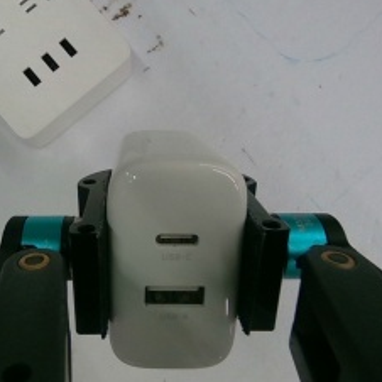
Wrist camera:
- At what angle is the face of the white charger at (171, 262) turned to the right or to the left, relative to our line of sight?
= 6° right.
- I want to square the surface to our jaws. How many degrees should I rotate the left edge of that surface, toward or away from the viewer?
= Turn it 1° toward the viewer.
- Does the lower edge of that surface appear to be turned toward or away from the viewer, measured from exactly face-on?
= Away.
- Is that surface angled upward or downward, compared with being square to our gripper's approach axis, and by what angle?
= 4° up.
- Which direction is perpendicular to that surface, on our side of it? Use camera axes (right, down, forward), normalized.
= x=0.16, y=0.27, z=-0.95
